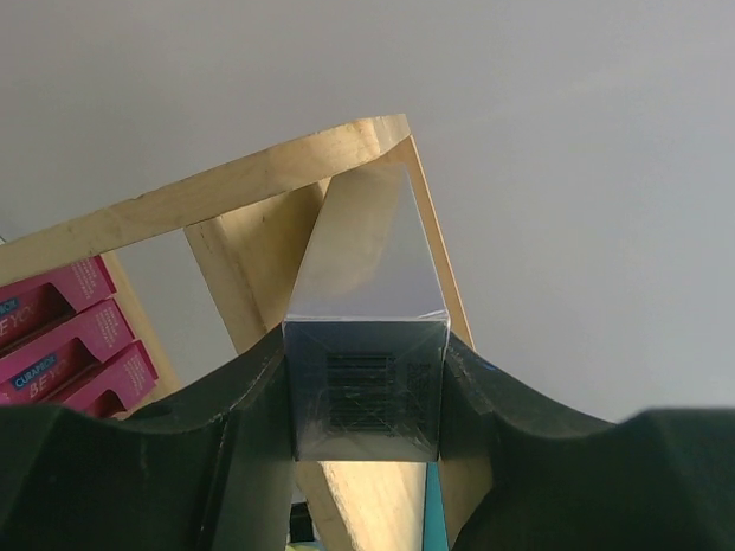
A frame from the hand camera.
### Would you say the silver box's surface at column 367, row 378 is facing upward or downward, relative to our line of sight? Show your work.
Normal (right, down, forward): (-0.03, 0.38, -0.92)
Result: down

